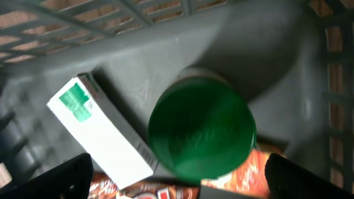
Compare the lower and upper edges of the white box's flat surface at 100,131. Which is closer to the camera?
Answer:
the upper edge
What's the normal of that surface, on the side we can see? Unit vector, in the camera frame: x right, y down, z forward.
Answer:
[-0.05, 0.27, -0.96]
